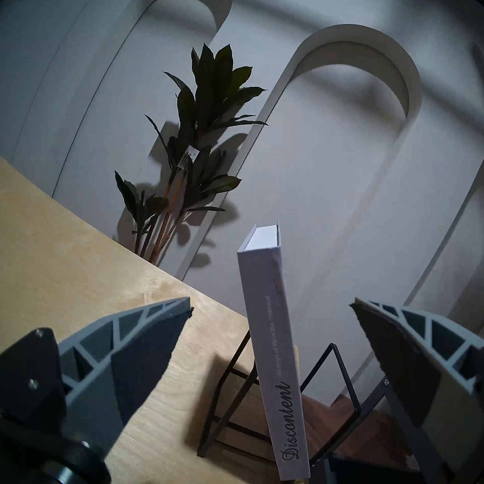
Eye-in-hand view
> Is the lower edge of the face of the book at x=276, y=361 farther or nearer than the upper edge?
Farther
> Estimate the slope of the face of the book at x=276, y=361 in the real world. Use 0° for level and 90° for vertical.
89 degrees
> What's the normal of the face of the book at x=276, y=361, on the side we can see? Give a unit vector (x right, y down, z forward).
x=-0.17, y=0.19, z=-0.97
